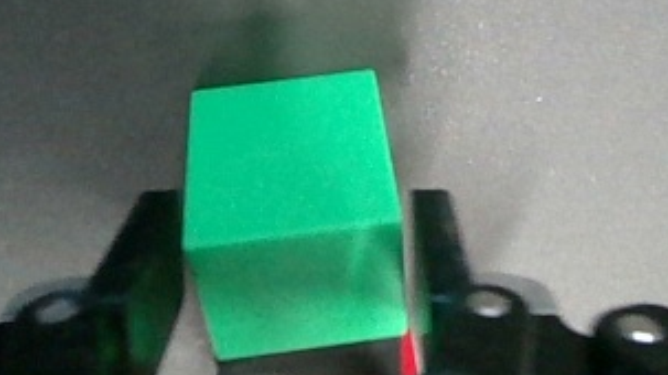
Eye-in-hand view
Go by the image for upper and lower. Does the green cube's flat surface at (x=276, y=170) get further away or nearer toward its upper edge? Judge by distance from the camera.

Further away.

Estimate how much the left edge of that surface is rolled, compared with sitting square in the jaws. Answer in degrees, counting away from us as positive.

2

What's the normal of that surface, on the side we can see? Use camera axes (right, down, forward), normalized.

[-0.06, -0.62, -0.78]

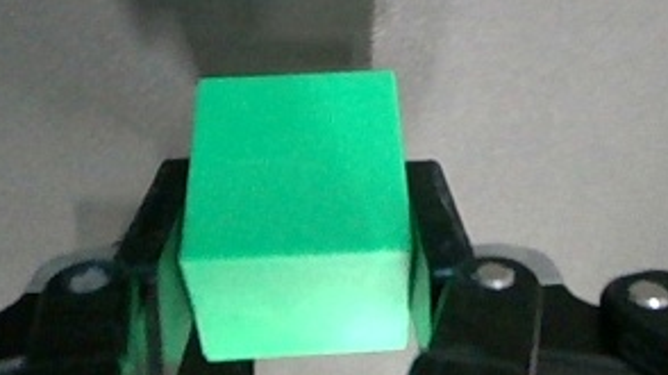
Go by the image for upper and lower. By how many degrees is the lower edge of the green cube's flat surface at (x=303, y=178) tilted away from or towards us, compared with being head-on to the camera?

30° towards.

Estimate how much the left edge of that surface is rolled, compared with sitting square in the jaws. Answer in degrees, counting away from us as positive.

-1

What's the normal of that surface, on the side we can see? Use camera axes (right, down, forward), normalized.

[-0.03, -0.49, -0.87]

